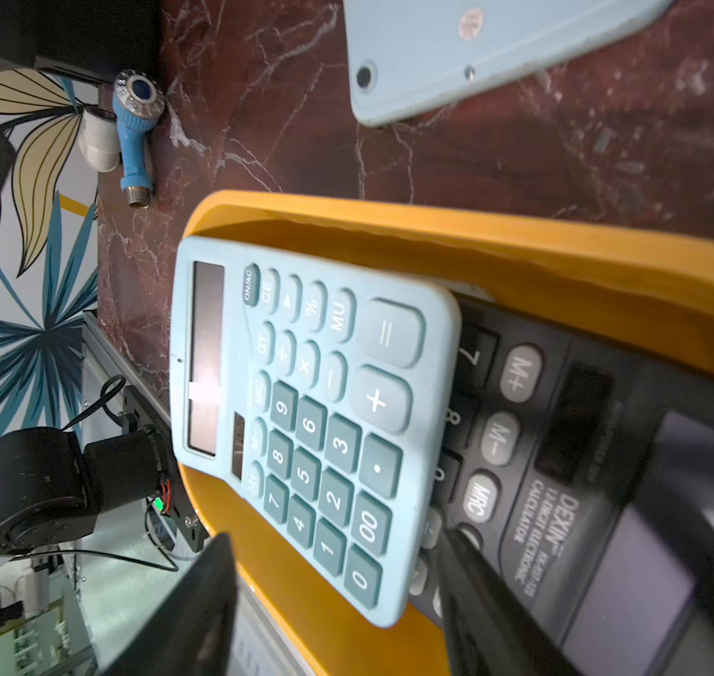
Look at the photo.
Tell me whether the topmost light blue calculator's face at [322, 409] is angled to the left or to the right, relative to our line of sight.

left

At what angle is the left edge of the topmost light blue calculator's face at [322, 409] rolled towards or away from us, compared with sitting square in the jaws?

away by 43°

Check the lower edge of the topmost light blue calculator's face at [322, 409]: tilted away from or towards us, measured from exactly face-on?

away

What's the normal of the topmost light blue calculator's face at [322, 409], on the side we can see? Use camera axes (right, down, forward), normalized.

[-0.64, 0.10, -0.76]

